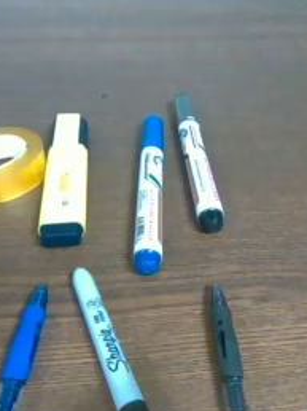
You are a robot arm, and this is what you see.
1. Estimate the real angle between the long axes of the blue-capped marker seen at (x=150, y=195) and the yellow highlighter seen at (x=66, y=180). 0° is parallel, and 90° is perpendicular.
4°
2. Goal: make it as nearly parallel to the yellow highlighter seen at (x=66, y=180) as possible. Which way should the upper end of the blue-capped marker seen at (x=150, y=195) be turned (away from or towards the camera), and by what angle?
0°
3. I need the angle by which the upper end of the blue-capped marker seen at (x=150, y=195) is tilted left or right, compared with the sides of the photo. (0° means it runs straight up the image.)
Right by 2°
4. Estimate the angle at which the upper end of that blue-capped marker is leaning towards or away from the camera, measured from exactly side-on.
Away from the camera by 49°
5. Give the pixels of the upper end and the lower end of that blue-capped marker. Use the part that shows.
(x=153, y=115) and (x=147, y=274)
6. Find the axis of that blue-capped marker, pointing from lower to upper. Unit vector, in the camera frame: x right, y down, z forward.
x=0.02, y=-0.68, z=0.73
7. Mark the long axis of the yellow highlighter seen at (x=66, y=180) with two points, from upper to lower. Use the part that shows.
(x=73, y=113) and (x=59, y=247)
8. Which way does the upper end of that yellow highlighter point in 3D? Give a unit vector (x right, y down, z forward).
x=-0.04, y=-0.68, z=0.73
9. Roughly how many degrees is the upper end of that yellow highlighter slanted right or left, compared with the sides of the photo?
Right by 6°
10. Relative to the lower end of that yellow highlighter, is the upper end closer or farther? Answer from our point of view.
Farther
